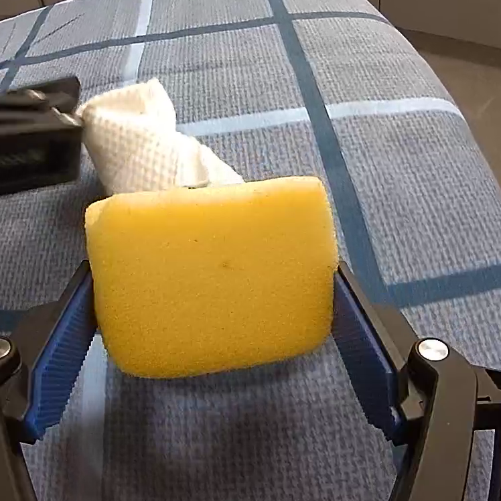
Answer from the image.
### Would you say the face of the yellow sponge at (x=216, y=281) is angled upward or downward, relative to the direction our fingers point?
Up

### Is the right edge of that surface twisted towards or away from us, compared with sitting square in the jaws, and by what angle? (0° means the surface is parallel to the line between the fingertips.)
6° away

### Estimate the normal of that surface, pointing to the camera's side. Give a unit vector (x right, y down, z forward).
[0.21, 0.05, -0.98]

